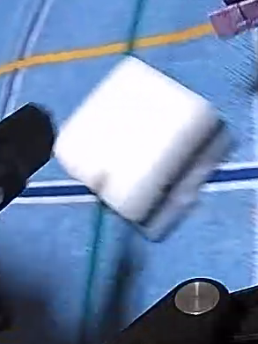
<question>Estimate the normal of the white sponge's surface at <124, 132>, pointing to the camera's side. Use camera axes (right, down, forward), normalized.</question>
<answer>x=-0.56, y=-0.45, z=-0.69</answer>
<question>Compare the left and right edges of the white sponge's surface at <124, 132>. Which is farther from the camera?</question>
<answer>The left edge</answer>
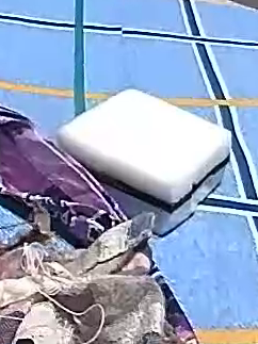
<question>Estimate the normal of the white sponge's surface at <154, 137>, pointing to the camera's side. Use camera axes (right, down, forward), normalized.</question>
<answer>x=0.09, y=-0.78, z=-0.62</answer>
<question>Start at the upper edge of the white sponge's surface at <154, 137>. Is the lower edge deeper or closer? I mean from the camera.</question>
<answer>Closer</answer>
